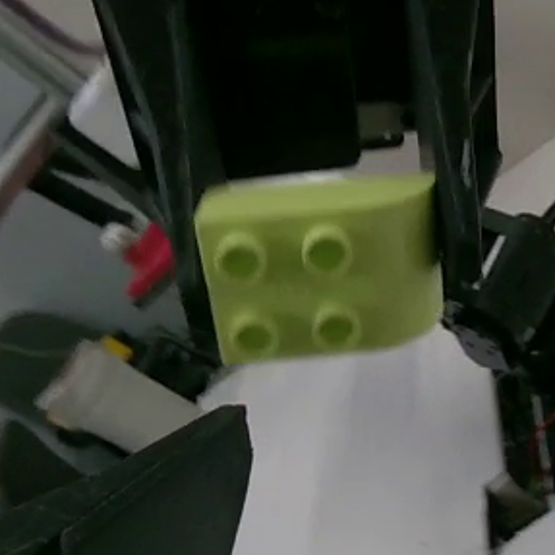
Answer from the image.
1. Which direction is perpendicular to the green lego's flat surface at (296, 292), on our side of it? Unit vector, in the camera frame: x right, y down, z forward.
[-0.04, 0.34, -0.94]
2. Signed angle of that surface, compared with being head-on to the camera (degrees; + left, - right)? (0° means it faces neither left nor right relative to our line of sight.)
1
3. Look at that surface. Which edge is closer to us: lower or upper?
Upper
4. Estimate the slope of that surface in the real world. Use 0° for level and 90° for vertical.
81 deg
